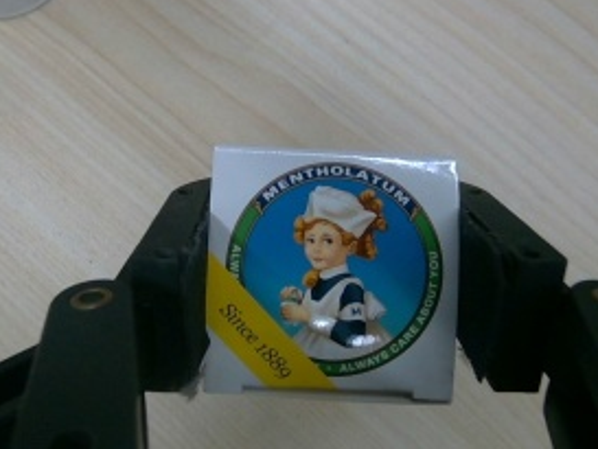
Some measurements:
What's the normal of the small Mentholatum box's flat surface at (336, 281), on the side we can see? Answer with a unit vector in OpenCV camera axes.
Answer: (0.02, -0.03, -1.00)
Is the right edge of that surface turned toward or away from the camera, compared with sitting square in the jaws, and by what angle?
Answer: 1 degree toward
